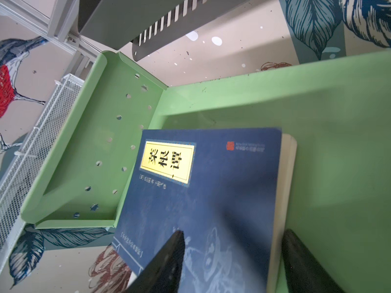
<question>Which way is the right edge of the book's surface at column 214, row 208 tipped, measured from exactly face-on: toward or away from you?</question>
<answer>Toward.</answer>
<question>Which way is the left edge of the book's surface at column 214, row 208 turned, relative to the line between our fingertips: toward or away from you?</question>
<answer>Away.</answer>
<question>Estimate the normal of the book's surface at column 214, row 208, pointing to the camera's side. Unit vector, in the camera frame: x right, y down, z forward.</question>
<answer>(-0.75, -0.23, -0.62)</answer>
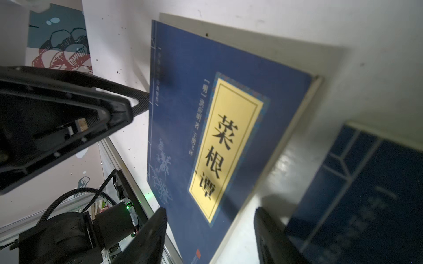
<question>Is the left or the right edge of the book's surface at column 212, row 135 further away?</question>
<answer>Left.</answer>
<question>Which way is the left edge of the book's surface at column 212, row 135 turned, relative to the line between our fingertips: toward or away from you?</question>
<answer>Away.</answer>
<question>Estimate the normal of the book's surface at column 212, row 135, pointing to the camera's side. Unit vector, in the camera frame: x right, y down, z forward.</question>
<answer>(-0.72, 0.19, -0.67)</answer>
